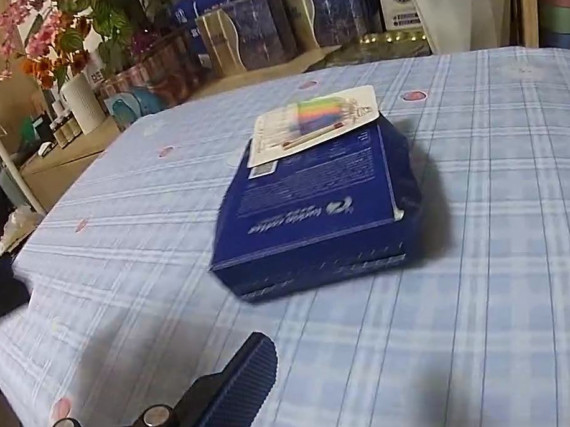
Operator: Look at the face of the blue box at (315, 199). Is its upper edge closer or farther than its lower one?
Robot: Farther
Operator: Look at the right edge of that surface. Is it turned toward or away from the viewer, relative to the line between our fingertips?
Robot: Toward
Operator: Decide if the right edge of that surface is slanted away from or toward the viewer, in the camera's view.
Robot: Toward
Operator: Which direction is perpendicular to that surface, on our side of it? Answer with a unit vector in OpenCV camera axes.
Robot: (-0.40, -0.75, -0.52)
